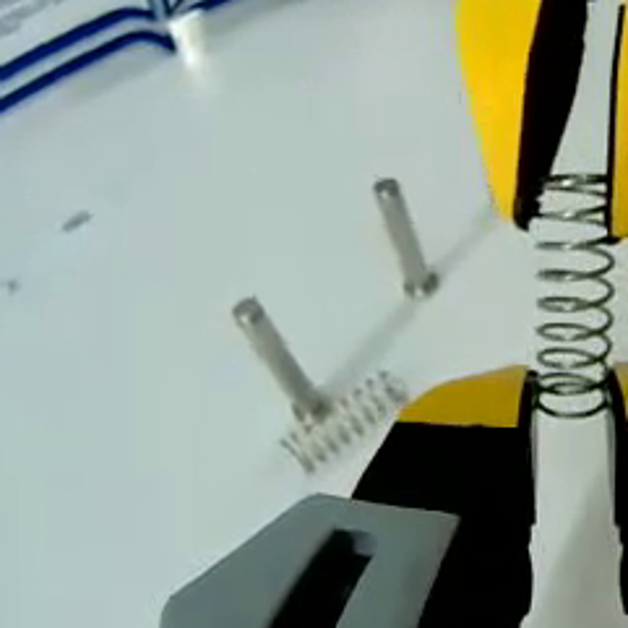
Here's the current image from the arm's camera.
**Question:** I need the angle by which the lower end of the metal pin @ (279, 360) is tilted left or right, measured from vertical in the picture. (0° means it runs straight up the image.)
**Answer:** Right by 34°.

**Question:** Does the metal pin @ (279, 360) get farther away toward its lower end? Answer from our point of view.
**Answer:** Yes.

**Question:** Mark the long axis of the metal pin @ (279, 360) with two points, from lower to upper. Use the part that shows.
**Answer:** (320, 417) and (241, 300)

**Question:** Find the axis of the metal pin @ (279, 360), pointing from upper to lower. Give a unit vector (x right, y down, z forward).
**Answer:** [0.38, 0.70, 0.60]

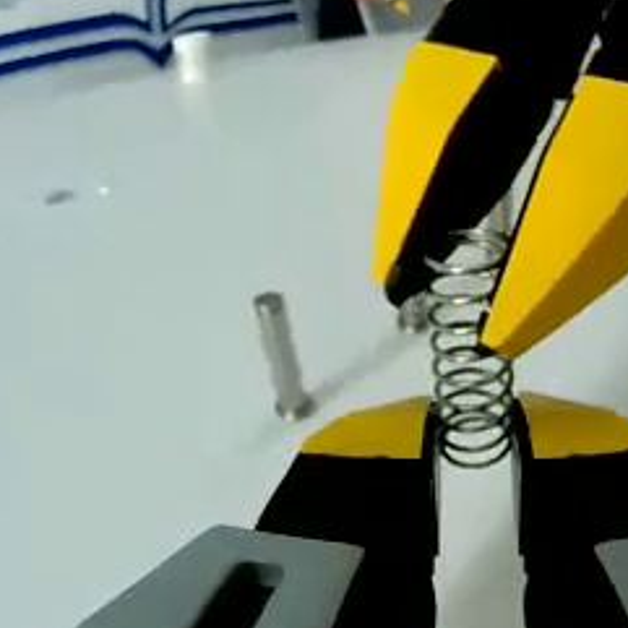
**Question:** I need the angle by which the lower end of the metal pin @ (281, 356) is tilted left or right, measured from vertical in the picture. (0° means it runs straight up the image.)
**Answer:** Right by 14°.

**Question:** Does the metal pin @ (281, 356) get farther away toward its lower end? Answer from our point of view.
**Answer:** Yes.

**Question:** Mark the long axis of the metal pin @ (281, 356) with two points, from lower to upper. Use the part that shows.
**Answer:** (298, 420) and (265, 292)

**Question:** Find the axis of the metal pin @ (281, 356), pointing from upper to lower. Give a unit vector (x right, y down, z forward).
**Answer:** [0.14, 0.81, 0.58]

